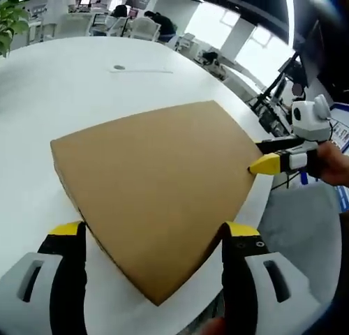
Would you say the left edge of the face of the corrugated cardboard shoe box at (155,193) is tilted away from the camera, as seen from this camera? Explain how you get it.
Normal (right, down, forward): x=0.43, y=-0.50, z=-0.75
Result: No
